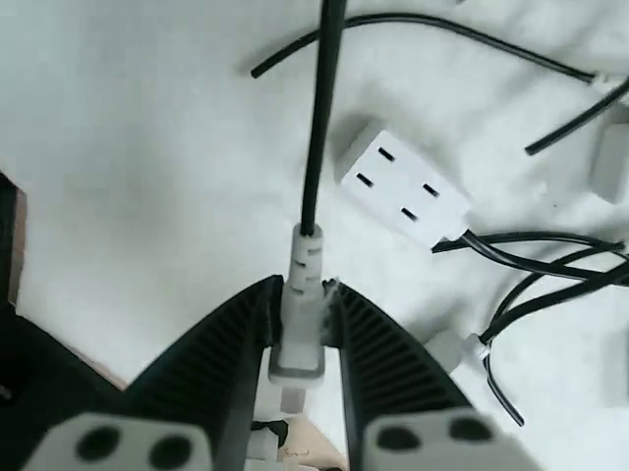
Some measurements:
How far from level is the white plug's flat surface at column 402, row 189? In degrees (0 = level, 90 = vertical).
4°
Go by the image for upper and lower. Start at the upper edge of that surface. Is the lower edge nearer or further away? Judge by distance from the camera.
further away
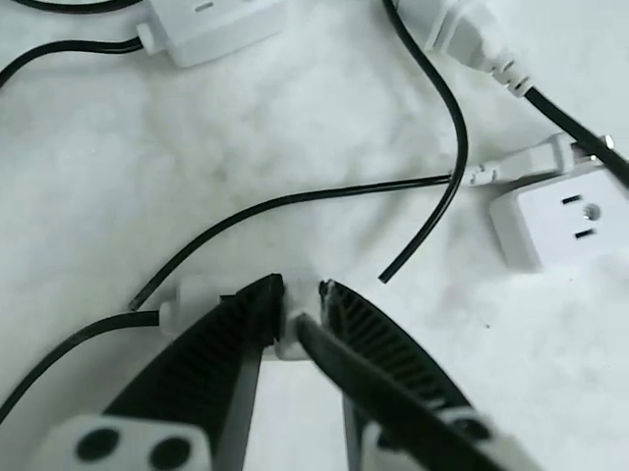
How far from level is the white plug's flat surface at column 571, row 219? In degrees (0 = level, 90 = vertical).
5°
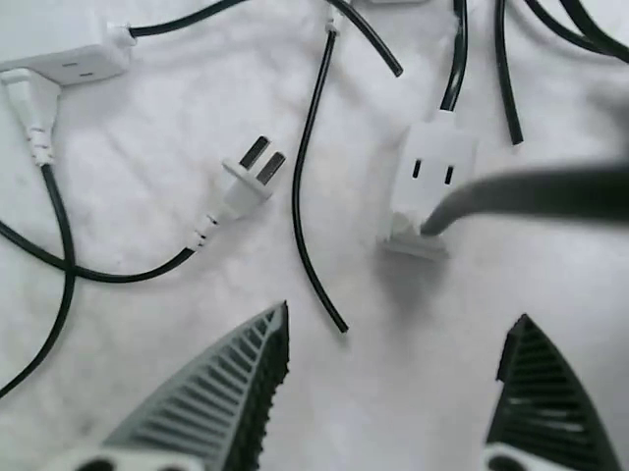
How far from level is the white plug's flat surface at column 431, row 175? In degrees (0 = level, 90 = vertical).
4°
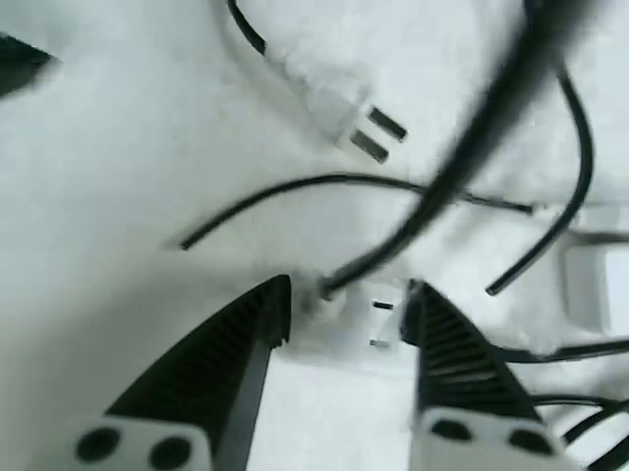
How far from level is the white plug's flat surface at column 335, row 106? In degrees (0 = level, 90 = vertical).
2°
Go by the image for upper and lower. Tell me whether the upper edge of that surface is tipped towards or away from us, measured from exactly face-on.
away from us
